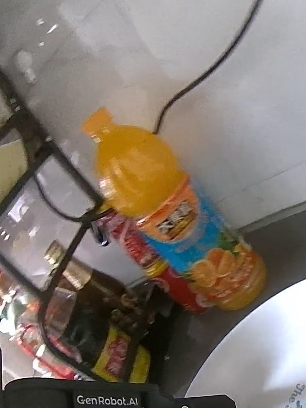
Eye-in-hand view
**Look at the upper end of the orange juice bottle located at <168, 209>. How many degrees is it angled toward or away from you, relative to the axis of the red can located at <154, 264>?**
Toward by 3°

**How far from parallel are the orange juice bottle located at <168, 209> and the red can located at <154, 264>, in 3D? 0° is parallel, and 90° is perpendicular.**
4°

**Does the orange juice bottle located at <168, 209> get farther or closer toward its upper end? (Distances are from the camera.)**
Closer

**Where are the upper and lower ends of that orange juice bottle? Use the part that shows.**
<91, 116> and <255, 298>

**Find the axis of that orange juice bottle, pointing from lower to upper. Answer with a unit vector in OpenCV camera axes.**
[-0.69, -0.70, -0.18]

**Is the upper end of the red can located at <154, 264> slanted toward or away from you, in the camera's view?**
Toward

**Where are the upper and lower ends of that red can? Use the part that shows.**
<106, 213> and <204, 314>

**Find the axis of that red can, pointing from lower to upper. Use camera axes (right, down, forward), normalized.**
[-0.67, -0.73, -0.12]

